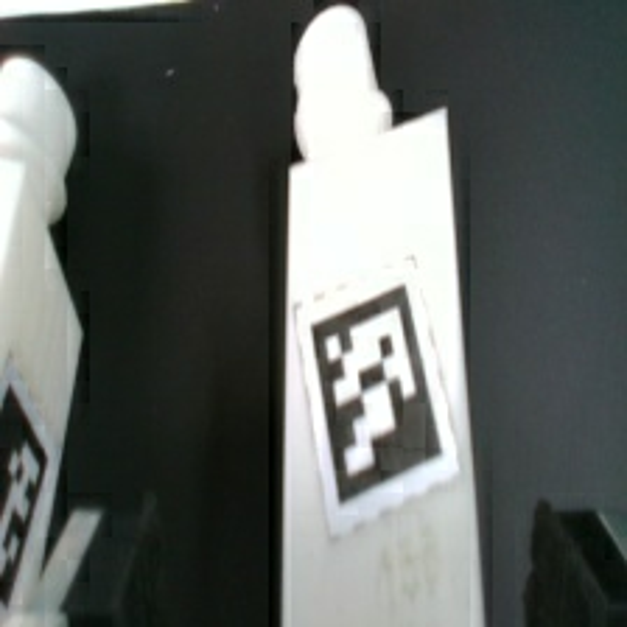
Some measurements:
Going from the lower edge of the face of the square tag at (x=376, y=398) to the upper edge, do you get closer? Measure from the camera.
Nope

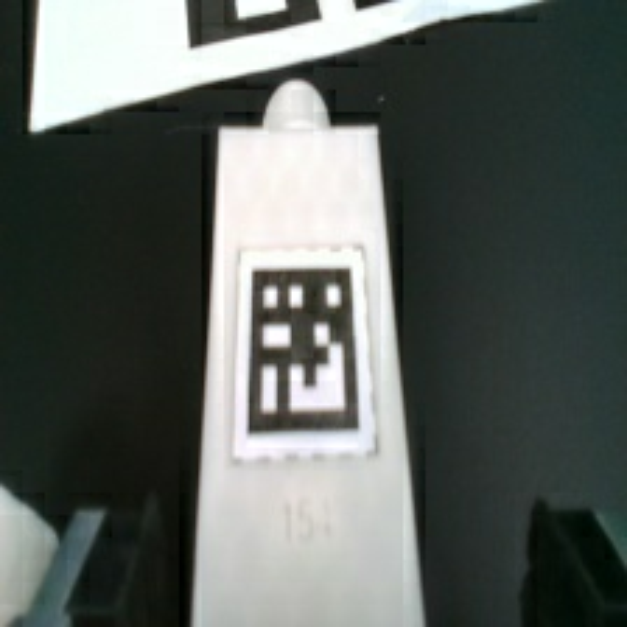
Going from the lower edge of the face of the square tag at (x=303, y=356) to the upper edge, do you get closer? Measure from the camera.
Nope

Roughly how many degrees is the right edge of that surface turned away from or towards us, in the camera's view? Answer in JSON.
{"direction": "none", "degrees": 0}

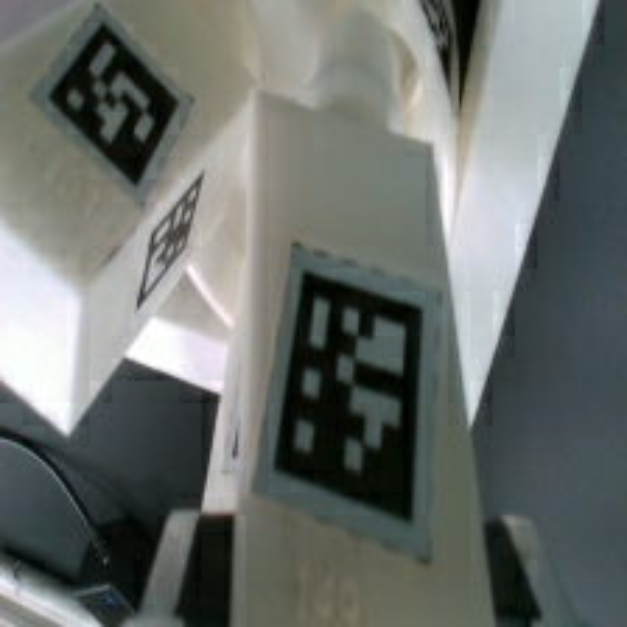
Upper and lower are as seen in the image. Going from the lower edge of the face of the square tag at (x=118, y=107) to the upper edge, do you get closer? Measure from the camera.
Nope

